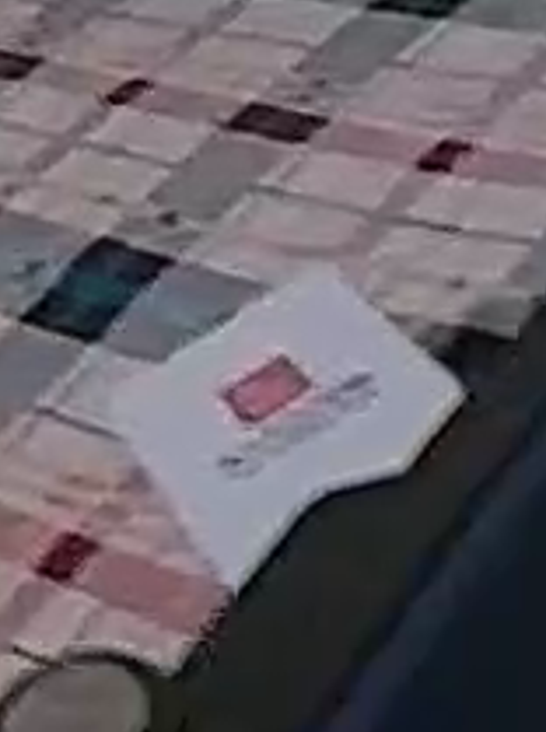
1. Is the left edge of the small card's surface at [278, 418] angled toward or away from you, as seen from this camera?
Away
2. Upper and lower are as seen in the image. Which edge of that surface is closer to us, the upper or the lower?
Lower
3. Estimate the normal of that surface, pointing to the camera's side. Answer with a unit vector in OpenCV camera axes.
x=-0.40, y=-0.74, z=-0.54
